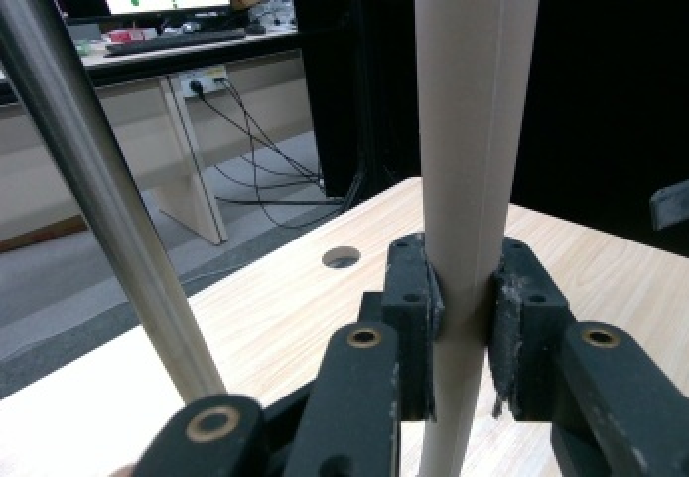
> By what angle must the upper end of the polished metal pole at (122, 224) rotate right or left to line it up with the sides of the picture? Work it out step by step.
Ends: upper (8, 0); lower (208, 399)
Result: turn it right by 27 deg
